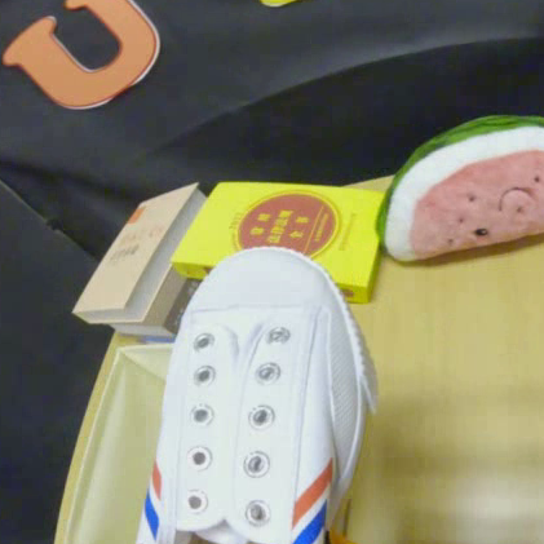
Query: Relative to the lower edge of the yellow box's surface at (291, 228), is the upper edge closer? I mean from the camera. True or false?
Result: False
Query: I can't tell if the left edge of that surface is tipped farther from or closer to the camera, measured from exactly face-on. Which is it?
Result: Farther from the camera
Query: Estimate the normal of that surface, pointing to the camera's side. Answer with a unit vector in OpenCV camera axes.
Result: (-0.23, -0.55, -0.80)
